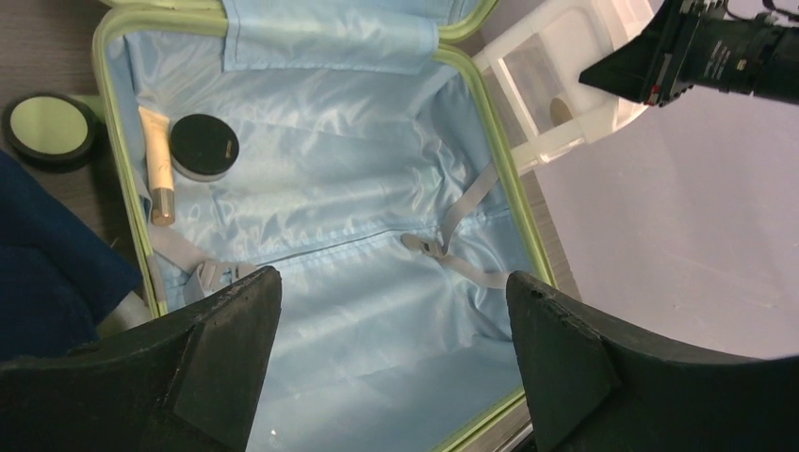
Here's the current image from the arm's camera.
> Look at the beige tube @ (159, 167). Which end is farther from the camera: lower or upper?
Upper
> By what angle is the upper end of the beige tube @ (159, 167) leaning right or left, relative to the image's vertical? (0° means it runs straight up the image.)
Left by 5°
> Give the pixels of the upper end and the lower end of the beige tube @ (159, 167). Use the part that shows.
(154, 107) and (164, 225)
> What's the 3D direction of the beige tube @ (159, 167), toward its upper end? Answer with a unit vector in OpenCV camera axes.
x=-0.29, y=-0.88, z=0.37
